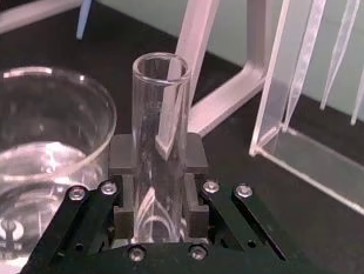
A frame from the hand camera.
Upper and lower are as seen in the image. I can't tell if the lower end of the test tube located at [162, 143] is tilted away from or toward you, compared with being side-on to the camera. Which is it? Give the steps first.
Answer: Ends: lower [157, 243]; upper [167, 54]
Axis, upper to lower (right, down, forward): (-0.07, 0.86, 0.50)
Result: away from me
